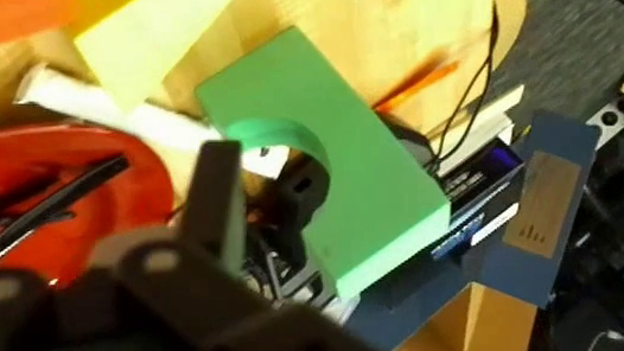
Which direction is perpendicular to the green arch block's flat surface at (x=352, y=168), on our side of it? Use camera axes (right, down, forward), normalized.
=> (-0.10, -0.45, -0.89)
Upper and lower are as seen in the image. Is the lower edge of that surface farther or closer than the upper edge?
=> closer
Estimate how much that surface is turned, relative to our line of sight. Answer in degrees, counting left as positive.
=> 4
